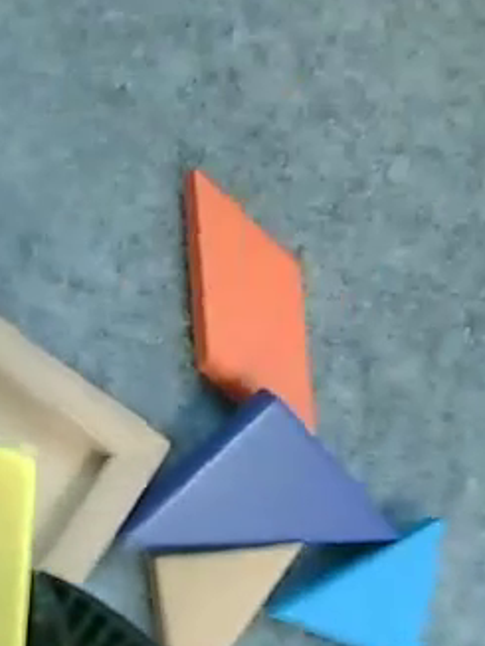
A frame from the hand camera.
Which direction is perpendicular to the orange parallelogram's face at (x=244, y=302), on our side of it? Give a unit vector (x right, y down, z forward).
[0.37, -0.31, -0.87]
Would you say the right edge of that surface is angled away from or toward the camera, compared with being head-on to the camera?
Away
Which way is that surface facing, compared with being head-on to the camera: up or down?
Up
